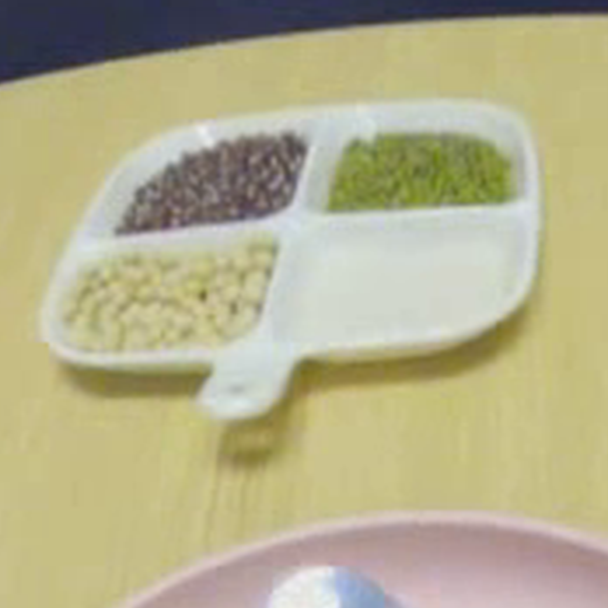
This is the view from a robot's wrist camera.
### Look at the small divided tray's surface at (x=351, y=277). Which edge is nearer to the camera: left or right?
Right

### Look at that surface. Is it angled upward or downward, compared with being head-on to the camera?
Up

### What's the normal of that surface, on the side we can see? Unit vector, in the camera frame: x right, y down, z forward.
[-0.21, -0.75, -0.63]

